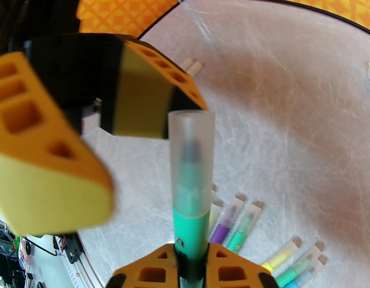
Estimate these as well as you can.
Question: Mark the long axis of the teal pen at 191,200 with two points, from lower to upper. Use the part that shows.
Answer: 190,286 and 192,110

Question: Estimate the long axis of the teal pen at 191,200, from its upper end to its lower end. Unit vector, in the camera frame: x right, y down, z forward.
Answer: (0.01, 0.96, 0.28)

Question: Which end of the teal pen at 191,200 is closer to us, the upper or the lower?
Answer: Upper.

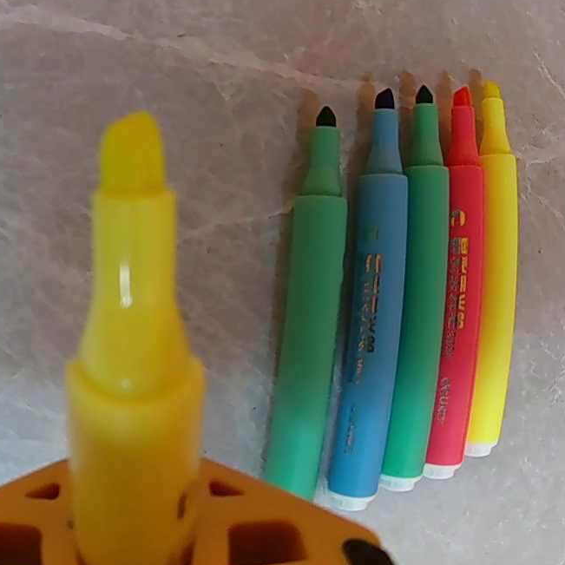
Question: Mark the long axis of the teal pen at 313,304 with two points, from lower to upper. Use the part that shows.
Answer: 285,497 and 323,107

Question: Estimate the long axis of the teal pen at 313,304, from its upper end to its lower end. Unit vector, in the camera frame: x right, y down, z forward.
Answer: (-0.08, 1.00, 0.00)

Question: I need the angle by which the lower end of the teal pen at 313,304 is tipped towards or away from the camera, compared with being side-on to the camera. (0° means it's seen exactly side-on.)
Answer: Away by 2 deg.

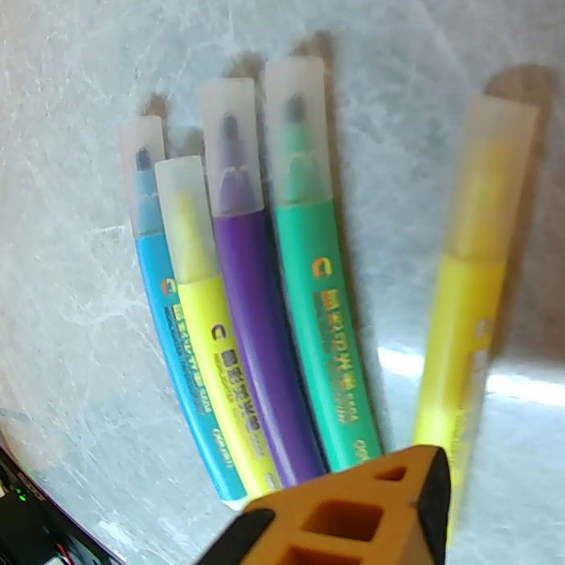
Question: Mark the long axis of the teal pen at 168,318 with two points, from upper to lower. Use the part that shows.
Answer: 133,118 and 240,508

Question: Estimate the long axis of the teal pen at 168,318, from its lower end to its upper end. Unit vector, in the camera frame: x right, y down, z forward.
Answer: (-0.23, -0.97, -0.11)

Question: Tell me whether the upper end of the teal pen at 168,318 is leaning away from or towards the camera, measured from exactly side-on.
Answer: Towards.

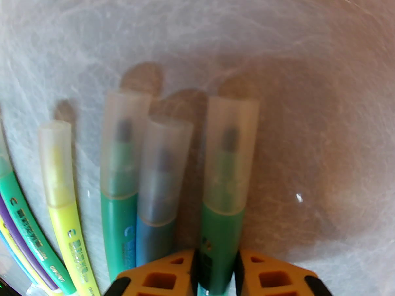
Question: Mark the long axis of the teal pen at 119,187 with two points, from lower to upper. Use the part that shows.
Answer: 124,281 and 128,90

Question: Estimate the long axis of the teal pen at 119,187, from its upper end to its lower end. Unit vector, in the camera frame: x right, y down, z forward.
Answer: (-0.15, 0.97, 0.18)

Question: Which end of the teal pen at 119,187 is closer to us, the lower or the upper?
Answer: Upper.

